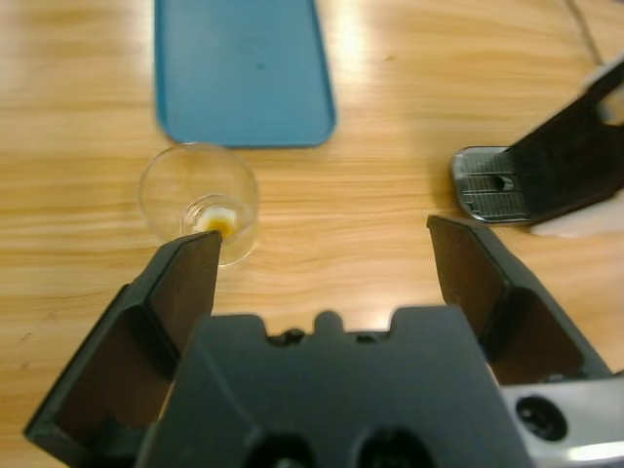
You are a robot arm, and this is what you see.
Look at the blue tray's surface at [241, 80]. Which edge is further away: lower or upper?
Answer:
the upper edge
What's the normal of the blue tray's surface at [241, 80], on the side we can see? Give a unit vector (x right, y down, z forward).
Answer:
(0.16, -0.28, -0.95)
